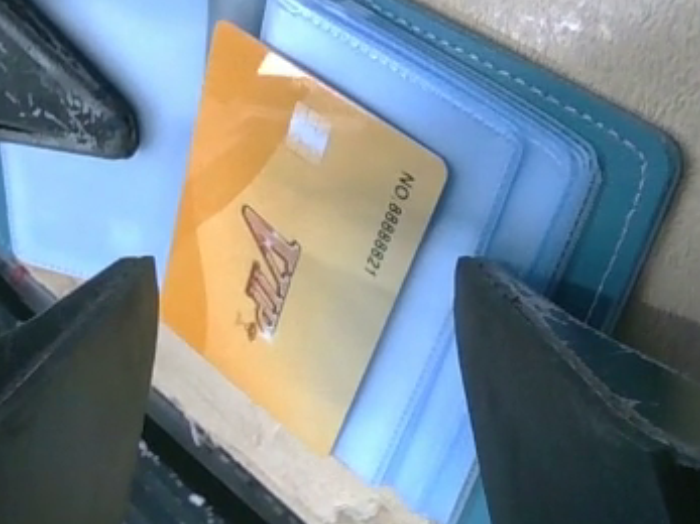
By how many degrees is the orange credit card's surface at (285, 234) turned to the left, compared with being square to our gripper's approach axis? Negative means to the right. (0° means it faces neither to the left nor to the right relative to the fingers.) 42
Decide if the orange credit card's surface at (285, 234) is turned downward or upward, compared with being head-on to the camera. down
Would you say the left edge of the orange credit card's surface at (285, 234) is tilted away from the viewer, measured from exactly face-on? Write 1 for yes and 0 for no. 1
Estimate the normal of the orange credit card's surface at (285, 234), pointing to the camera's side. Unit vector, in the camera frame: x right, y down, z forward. [-0.60, 0.39, -0.70]
